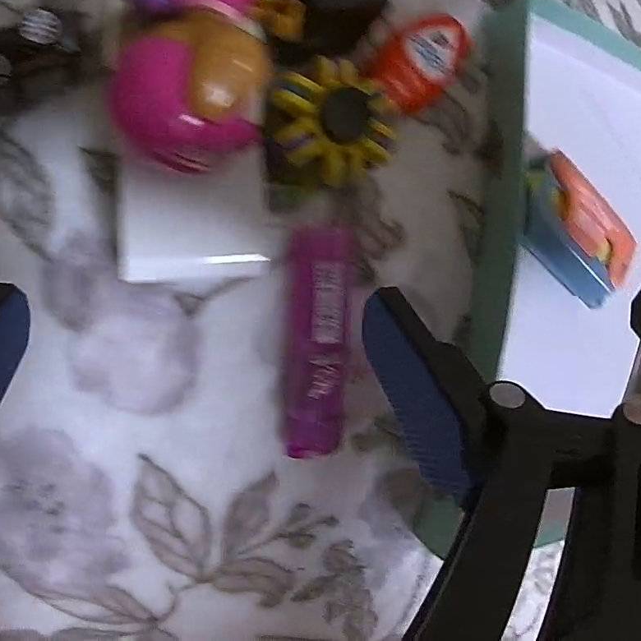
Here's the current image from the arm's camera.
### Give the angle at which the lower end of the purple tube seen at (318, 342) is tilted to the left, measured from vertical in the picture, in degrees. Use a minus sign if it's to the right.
5

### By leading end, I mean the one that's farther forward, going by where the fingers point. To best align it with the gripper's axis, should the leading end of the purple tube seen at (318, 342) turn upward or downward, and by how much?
turn it 63° down

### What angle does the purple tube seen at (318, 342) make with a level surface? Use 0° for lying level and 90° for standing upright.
0°

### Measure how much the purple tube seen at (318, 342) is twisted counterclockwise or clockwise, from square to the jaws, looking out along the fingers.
4° CW

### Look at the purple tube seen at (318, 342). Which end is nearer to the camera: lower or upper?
upper

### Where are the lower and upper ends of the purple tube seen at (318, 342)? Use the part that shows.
(306, 458) and (325, 224)

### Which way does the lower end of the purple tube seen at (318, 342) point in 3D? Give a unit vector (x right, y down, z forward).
x=-0.06, y=0.99, z=0.12

